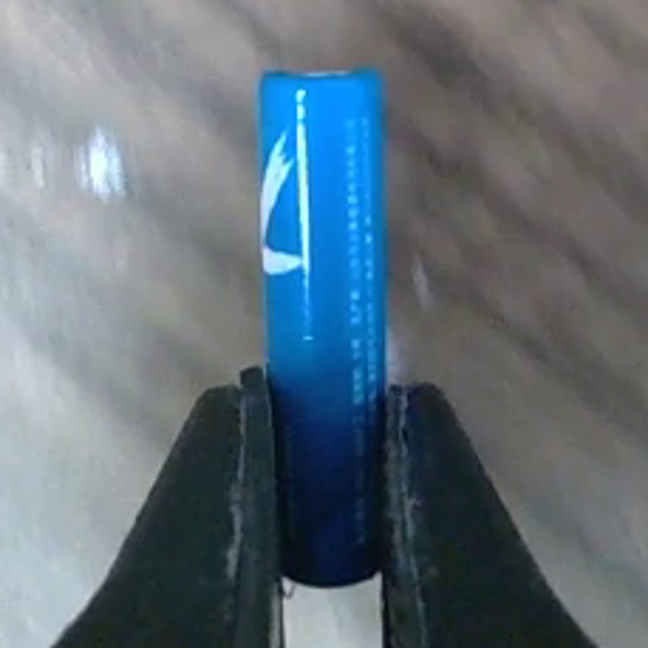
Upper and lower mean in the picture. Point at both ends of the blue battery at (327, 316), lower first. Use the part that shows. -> (329, 584) and (325, 71)
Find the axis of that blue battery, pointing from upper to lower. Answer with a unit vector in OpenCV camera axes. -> (0.01, 0.96, 0.28)
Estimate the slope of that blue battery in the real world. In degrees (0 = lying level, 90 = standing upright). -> 3 deg.
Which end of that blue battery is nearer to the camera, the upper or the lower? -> The upper end.
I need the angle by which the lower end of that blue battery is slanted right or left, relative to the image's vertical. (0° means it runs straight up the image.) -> 0 deg.
